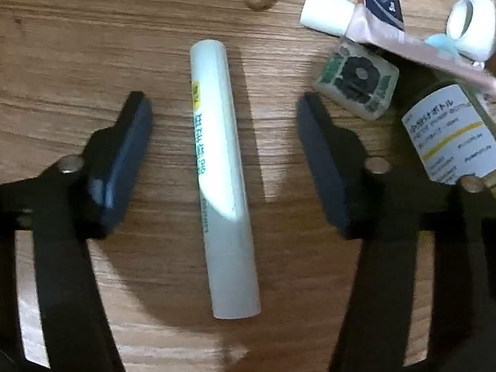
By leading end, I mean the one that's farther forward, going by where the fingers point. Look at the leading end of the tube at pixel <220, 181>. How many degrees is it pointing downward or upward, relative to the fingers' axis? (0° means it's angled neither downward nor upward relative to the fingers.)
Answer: 35 deg upward
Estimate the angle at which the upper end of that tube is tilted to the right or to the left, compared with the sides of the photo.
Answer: 7 deg to the left
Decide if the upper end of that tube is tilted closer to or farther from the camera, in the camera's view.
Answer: farther from the camera
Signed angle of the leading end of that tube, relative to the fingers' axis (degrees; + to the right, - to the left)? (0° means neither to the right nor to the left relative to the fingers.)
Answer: -8
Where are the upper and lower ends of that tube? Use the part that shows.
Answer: <205, 39> and <238, 319>
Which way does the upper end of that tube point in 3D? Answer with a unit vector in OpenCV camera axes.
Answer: x=-0.14, y=-0.98, z=0.17
